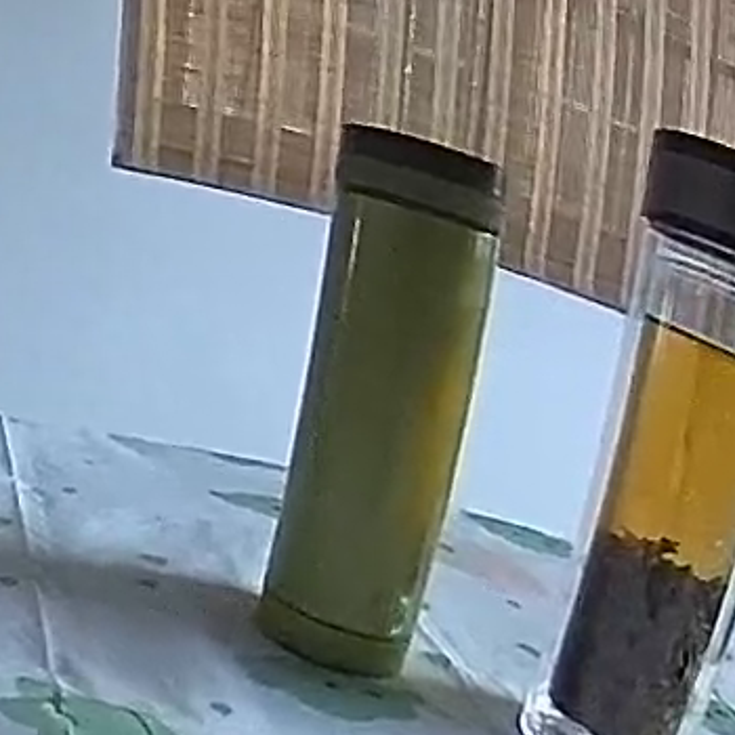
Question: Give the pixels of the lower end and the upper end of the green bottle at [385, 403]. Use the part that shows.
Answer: [325, 665] and [423, 139]

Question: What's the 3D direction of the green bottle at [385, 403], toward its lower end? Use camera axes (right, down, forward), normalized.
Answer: (-0.23, 0.97, 0.09)

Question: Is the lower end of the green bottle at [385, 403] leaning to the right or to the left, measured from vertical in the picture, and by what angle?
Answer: Left by 11°

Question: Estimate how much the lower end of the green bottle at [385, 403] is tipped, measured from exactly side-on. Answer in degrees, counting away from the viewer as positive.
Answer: 7

